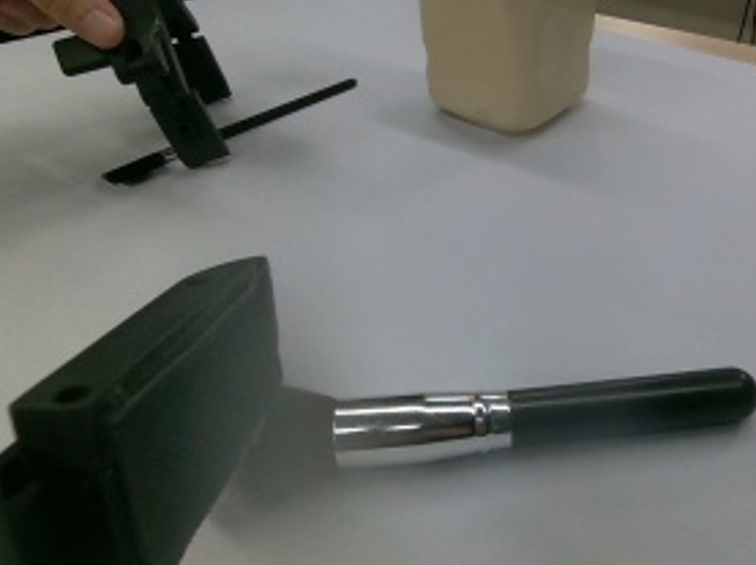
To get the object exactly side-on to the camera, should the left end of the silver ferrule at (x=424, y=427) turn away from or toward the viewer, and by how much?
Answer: turn it 3° toward the viewer
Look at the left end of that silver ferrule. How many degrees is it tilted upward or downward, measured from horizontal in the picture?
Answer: 6° down
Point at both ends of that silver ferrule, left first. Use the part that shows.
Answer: (x=334, y=437) and (x=510, y=418)
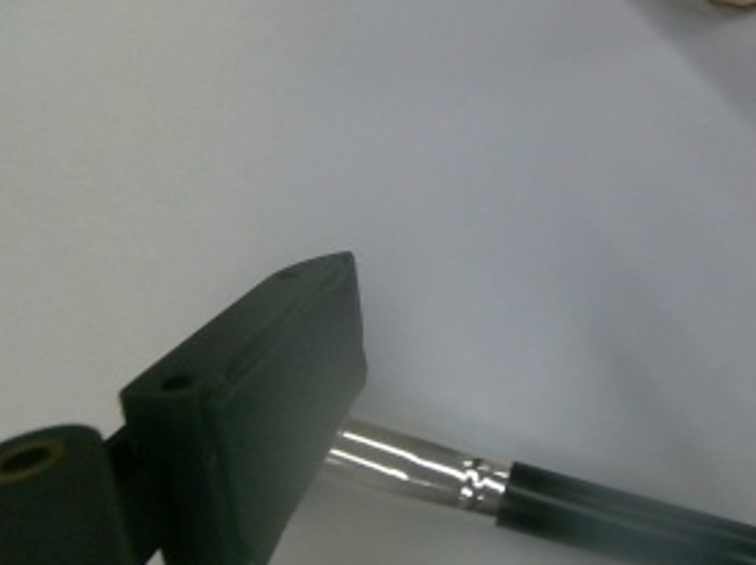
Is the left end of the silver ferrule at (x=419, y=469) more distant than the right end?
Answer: yep
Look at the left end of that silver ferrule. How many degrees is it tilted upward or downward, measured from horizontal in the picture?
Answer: 17° up
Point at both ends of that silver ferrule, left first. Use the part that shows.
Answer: (x=332, y=443) and (x=503, y=494)
